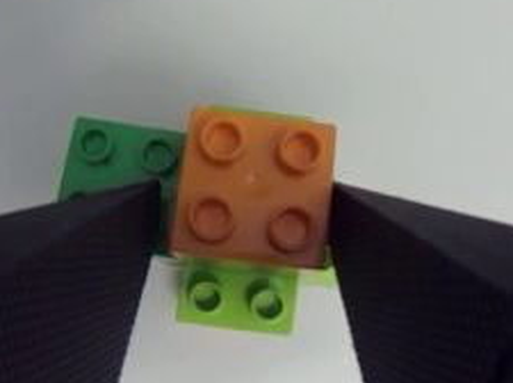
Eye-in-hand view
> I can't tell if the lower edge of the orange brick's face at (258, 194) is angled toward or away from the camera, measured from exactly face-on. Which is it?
Toward the camera.
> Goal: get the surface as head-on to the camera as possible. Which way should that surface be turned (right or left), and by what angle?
Turn it 2° left.
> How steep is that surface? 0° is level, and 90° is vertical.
3°.
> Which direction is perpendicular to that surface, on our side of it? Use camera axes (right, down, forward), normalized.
(0.02, -0.21, -0.98)
